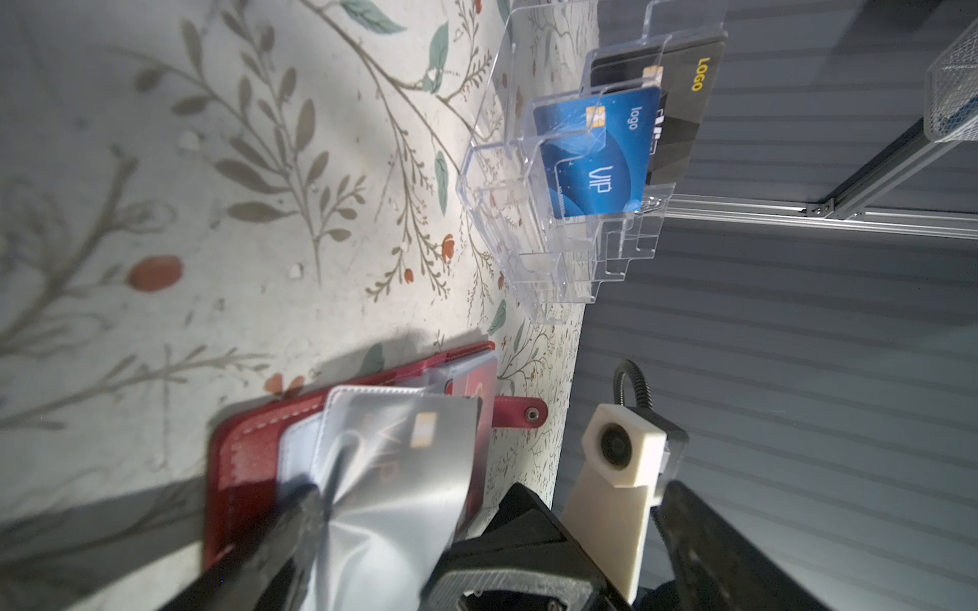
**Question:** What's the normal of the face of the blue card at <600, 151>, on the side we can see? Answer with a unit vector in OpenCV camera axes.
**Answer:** x=-0.08, y=0.94, z=-0.32

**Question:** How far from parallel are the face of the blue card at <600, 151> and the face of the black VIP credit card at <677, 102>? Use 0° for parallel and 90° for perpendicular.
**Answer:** 2°

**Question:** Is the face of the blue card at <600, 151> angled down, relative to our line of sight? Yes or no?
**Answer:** yes

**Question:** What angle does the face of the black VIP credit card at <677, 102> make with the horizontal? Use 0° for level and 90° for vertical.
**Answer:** 77°

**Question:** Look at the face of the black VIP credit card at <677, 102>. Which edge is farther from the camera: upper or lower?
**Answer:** lower

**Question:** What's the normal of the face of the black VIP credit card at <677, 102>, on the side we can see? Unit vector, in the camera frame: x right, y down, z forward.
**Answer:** x=-0.04, y=0.94, z=-0.33

